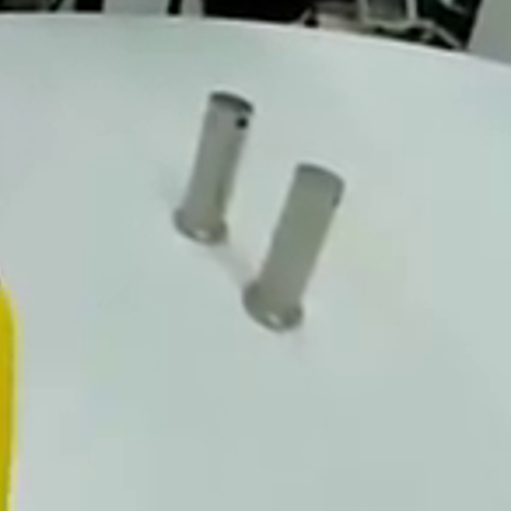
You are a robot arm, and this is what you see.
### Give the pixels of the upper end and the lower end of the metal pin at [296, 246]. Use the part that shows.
[325, 168] and [265, 324]

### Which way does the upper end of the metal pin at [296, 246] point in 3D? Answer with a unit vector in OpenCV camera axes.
[0.31, -0.80, -0.51]

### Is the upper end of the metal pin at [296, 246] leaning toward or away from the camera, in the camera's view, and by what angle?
Toward the camera by 29 degrees.

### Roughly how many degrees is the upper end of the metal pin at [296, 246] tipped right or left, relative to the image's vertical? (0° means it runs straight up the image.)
Right by 21 degrees.

